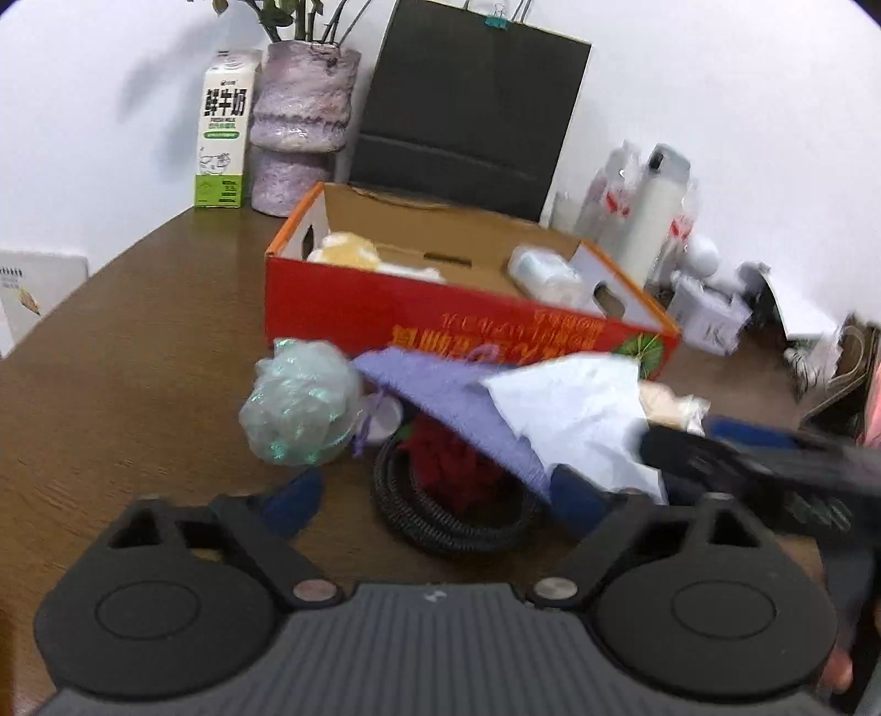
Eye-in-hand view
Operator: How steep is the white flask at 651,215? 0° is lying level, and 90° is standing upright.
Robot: 88 deg.
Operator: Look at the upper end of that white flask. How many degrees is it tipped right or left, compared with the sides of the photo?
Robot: 20 deg right.
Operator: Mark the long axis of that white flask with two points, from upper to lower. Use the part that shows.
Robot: 674,148 and 625,281
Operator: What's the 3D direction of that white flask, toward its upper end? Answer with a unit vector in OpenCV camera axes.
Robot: (0.20, -0.81, -0.56)
